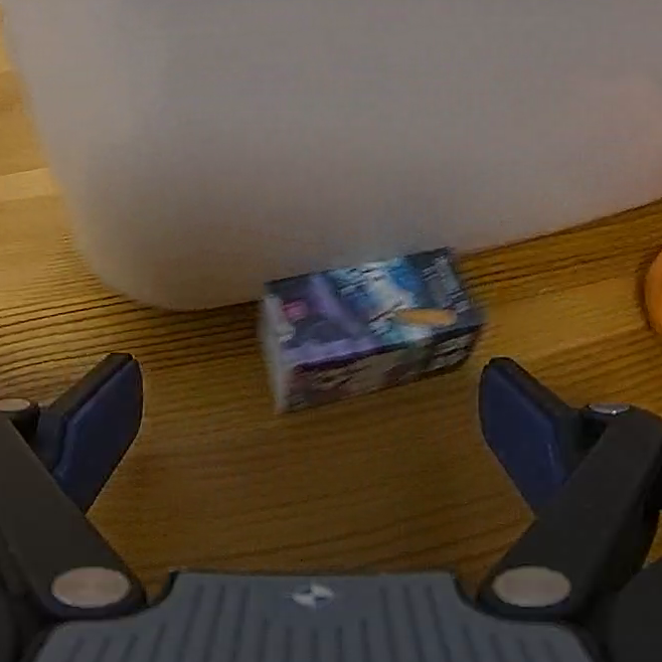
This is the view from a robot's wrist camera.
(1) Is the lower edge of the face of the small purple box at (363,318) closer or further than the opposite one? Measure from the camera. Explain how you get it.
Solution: Normal (right, down, forward): (0.13, -0.46, -0.88)
Result: Closer
